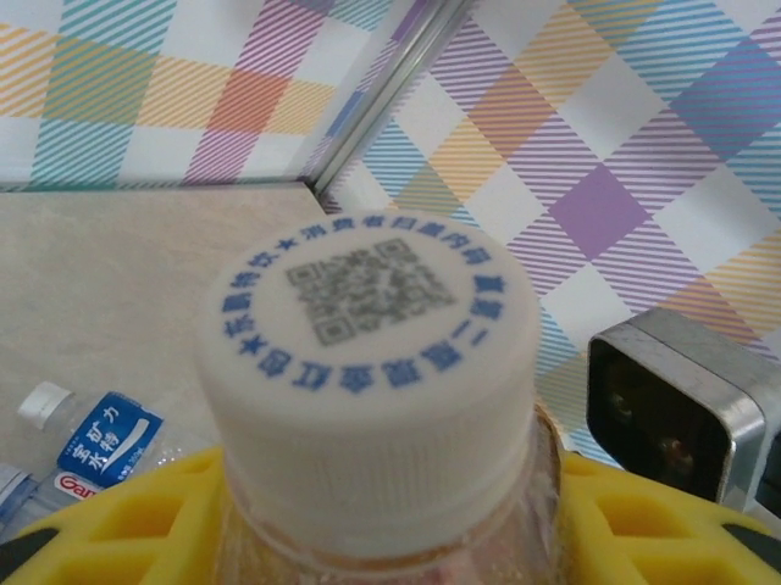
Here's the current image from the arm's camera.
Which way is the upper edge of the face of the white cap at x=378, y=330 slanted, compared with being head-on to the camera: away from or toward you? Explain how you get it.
Normal (right, down, forward): x=-0.06, y=-0.75, z=-0.66
Result: Away from me
